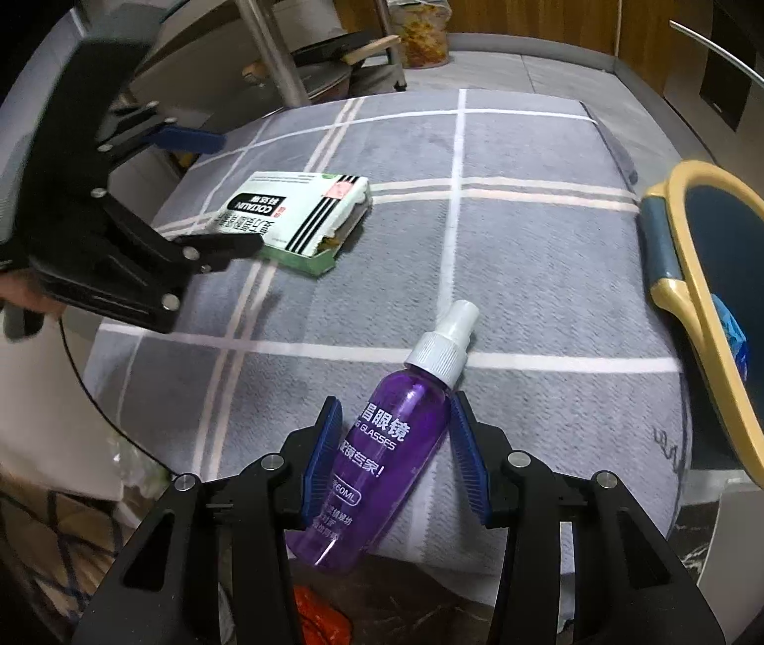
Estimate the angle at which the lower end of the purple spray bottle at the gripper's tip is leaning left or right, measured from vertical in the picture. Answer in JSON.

{"direction": "left", "degrees": 30}

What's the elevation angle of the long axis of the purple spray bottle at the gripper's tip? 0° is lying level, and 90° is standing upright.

6°.

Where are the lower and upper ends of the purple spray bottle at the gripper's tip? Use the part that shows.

[315, 568] and [467, 301]

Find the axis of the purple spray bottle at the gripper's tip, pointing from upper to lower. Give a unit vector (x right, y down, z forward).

(-0.50, 0.79, -0.36)

